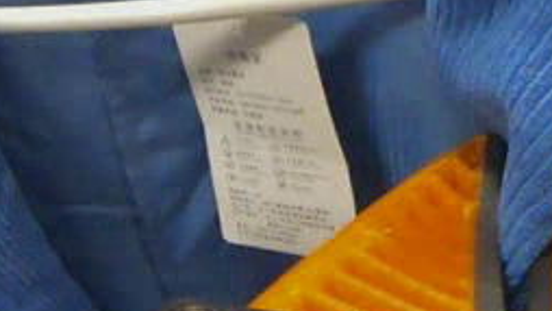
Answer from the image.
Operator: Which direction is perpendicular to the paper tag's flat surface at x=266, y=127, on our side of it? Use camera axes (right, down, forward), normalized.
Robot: [-0.31, 0.48, -0.82]
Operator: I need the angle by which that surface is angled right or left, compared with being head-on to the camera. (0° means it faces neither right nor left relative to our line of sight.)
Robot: left by 21 degrees
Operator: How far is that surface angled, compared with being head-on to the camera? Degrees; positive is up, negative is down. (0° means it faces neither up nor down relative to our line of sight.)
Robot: -28
